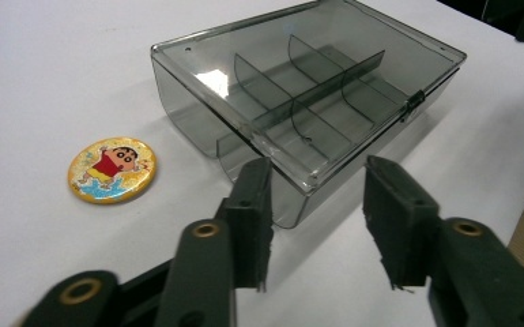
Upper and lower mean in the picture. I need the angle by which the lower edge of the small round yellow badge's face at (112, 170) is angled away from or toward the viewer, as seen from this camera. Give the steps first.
Normal (right, down, forward): [0.11, -0.59, -0.80]
Result: 36° toward the viewer
